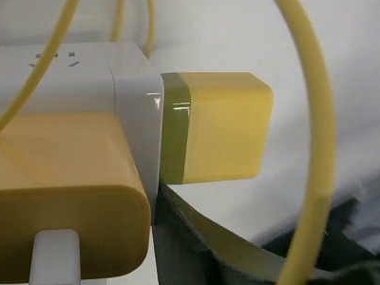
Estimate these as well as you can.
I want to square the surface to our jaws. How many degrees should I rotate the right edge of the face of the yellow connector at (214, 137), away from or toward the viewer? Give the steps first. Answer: Normal (right, down, forward): [0.34, 0.45, -0.83]
Line between the fingertips: [0.97, 0.01, 0.24]
Result: Turn it toward the viewer by 8°
